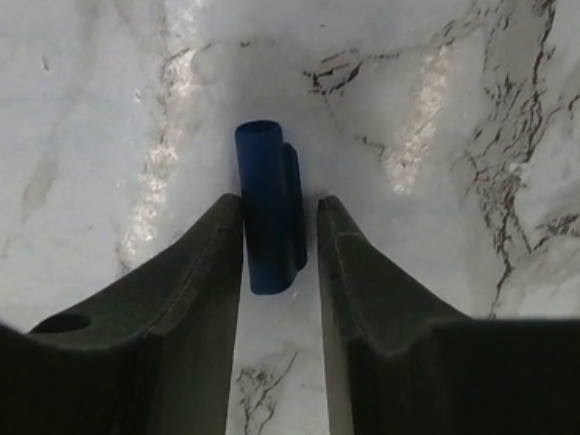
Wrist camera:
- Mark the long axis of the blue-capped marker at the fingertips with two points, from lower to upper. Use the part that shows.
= (283, 292) and (261, 120)
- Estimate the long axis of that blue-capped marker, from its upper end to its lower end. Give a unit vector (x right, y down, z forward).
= x=0.11, y=0.90, z=0.42
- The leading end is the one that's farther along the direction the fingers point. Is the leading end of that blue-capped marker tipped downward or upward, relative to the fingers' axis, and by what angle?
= up by 57°
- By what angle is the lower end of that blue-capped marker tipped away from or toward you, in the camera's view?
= away by 24°
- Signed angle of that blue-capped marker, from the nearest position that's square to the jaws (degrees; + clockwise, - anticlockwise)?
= -6
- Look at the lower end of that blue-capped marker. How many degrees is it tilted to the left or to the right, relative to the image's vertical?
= right by 7°
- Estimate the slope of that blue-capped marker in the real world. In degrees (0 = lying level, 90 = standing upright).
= 2°
